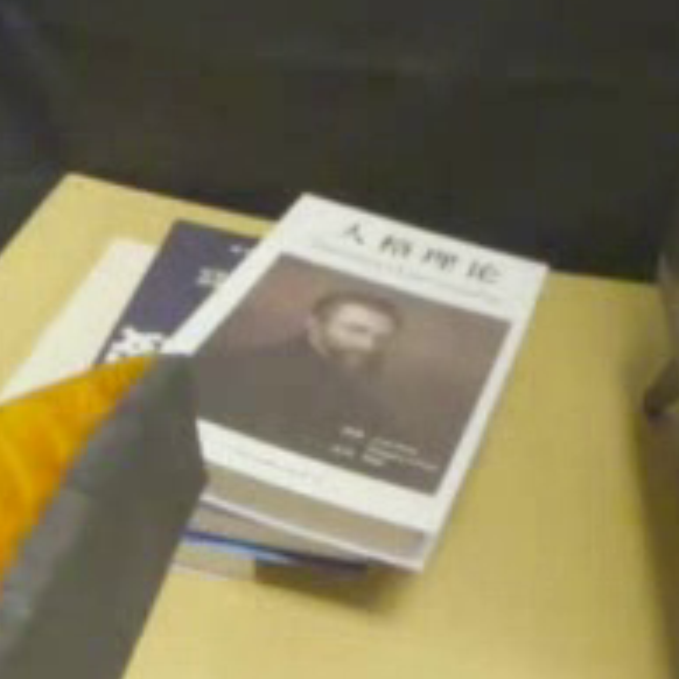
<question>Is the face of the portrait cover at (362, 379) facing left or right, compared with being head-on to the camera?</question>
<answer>right</answer>
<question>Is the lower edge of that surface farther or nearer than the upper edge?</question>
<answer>nearer</answer>
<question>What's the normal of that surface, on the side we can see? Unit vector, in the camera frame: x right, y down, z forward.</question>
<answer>(0.15, -0.72, -0.67)</answer>
